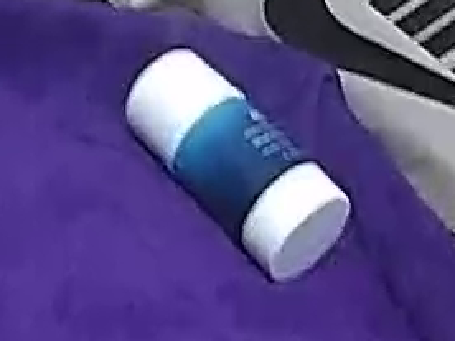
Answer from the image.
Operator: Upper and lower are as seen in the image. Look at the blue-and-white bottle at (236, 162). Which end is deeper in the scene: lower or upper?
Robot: the upper end
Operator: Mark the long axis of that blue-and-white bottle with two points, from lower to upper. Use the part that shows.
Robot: (326, 258) and (141, 70)
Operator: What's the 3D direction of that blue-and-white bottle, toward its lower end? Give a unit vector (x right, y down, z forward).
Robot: x=0.65, y=0.65, z=-0.40
